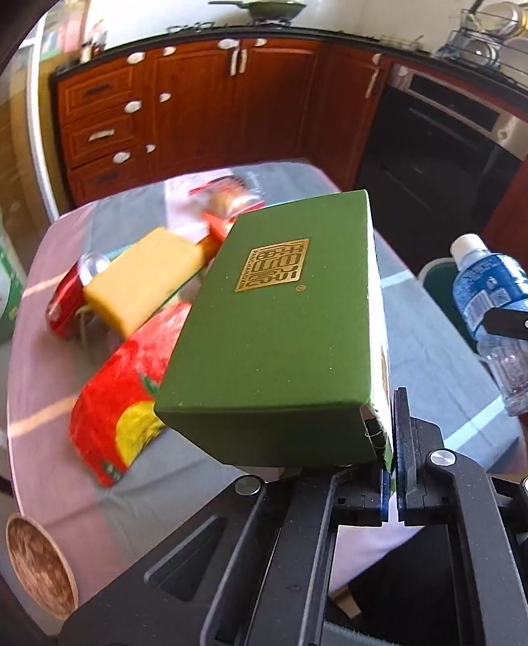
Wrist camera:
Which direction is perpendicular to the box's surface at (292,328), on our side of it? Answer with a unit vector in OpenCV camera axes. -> [-0.37, -0.66, -0.66]
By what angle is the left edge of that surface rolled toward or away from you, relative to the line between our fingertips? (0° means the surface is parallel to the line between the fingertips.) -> away by 5 degrees
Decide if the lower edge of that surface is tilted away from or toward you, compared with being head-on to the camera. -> toward
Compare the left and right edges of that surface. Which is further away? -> left
